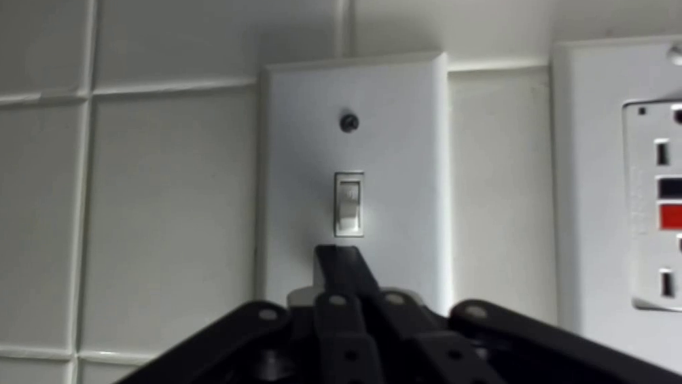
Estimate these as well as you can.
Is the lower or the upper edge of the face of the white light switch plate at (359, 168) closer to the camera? Lower
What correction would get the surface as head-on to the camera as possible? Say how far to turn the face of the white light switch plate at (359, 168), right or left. Turn it 1° right
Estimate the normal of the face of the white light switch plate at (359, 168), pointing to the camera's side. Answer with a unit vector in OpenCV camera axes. [-0.05, -0.18, -0.98]
